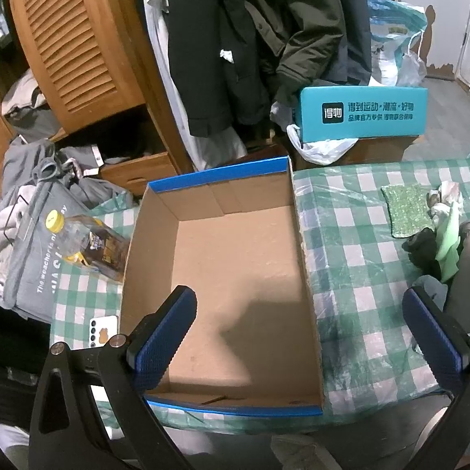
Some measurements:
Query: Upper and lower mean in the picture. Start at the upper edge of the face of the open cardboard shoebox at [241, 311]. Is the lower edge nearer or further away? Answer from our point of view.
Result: nearer
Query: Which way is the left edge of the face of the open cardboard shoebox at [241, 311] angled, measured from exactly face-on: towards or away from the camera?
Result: away
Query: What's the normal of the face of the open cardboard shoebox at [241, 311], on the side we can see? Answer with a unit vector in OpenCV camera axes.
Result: [-0.28, -0.48, -0.83]
